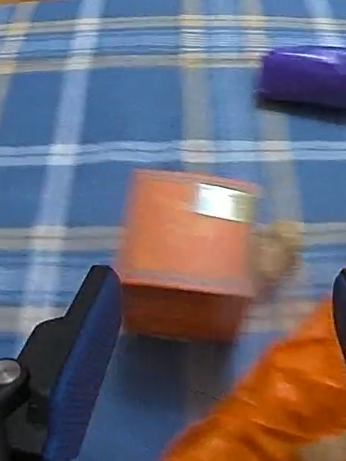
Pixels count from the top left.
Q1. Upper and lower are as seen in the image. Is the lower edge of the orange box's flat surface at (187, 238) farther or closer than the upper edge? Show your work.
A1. Normal (right, down, forward): [0.00, -0.50, -0.87]
Result: closer

